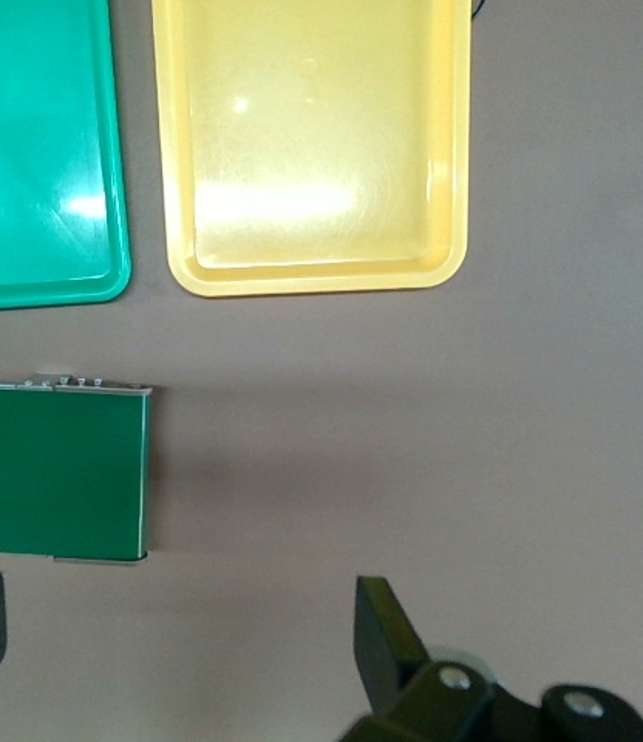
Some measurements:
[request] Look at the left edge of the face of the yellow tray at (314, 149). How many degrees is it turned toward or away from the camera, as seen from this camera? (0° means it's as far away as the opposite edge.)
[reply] toward the camera by 7 degrees
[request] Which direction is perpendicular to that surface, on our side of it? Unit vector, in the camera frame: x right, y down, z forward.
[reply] (0.14, 0.16, -0.98)
